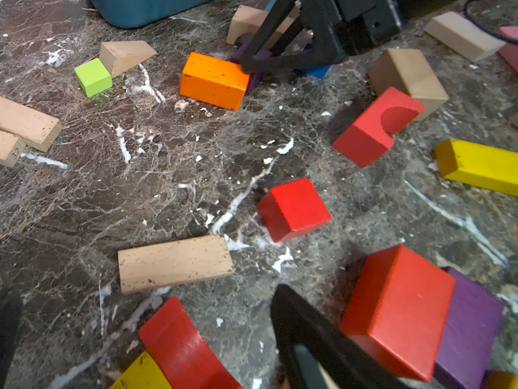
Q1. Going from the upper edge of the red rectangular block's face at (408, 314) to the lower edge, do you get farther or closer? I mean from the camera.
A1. closer

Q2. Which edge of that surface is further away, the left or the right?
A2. right

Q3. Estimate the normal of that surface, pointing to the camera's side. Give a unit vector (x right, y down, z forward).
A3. x=0.31, y=-0.41, z=-0.86

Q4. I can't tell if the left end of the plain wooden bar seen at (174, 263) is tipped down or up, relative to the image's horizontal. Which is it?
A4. down

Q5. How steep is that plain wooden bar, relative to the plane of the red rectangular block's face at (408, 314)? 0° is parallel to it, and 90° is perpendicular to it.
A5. 1 degree

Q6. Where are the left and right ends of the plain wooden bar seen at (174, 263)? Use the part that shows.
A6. (119, 274) and (230, 253)

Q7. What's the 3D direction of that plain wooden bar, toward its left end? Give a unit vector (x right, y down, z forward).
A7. x=-0.89, y=0.19, z=-0.42

